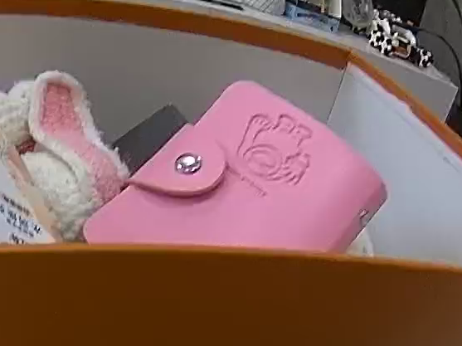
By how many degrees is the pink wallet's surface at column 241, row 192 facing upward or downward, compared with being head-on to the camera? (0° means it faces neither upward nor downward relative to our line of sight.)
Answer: 32° up
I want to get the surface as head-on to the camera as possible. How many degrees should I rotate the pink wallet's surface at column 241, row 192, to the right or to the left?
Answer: Turn it 4° left
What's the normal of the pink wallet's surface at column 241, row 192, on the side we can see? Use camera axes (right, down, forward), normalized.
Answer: (0.05, -0.55, -0.83)
